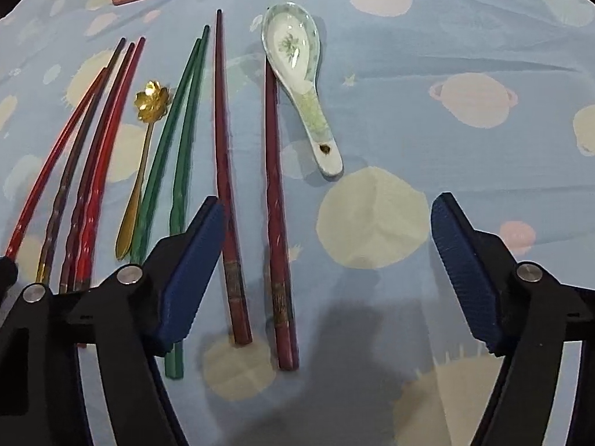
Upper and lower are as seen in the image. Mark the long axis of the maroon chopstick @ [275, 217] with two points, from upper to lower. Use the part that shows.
[269, 61] and [289, 370]
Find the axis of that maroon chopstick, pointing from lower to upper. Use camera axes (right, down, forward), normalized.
[-0.08, -0.93, 0.37]
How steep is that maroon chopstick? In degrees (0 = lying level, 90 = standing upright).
2°
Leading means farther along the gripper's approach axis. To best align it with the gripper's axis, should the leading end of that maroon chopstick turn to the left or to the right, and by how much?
Turn it right by 9°
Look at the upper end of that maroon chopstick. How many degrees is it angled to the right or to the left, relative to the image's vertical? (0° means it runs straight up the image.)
Left by 4°
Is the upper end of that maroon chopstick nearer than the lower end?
No
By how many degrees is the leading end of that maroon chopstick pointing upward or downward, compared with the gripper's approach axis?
Up by 36°
